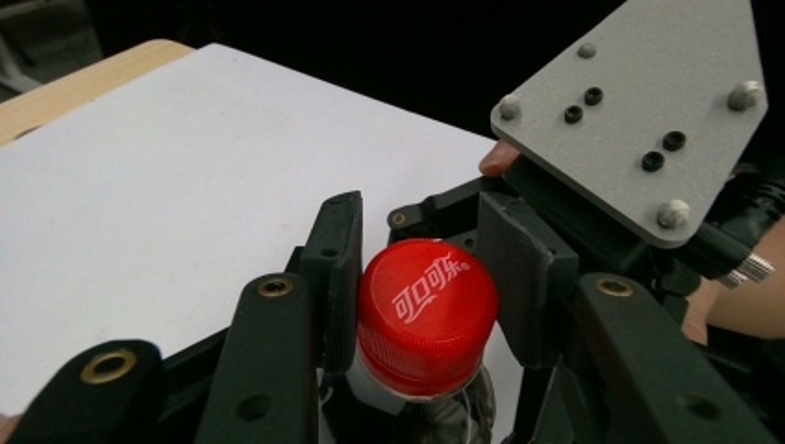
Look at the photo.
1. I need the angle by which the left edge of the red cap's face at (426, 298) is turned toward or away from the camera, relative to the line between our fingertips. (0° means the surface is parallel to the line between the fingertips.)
Toward by 3 degrees
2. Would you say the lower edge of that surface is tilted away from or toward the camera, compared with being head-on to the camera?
Toward
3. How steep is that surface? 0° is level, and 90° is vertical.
7 degrees
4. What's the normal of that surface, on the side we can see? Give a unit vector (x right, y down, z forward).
[0.05, -0.66, -0.75]
